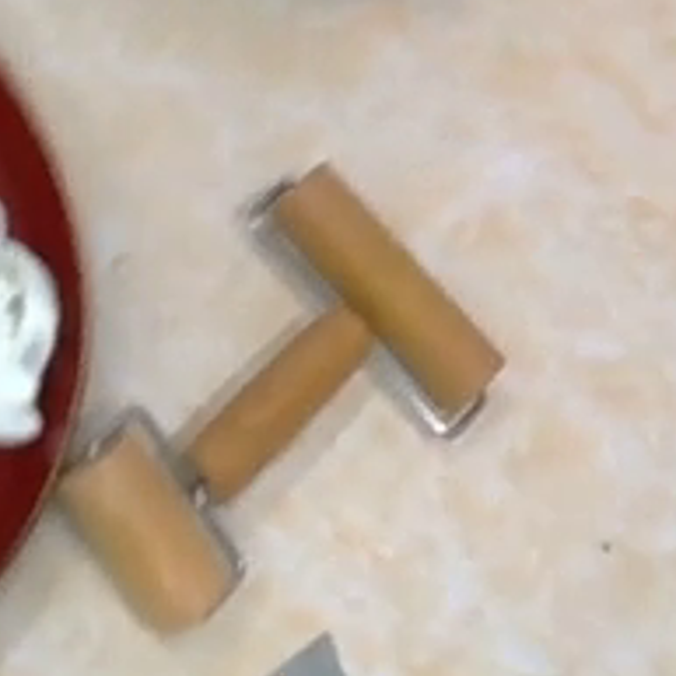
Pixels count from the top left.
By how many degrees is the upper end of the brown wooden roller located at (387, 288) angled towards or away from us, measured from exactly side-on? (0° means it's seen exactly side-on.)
2 degrees towards us
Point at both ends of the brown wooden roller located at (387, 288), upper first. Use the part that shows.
(291, 179) and (483, 399)
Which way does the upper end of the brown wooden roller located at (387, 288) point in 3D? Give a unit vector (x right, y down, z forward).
x=-0.66, y=-0.75, z=-0.04
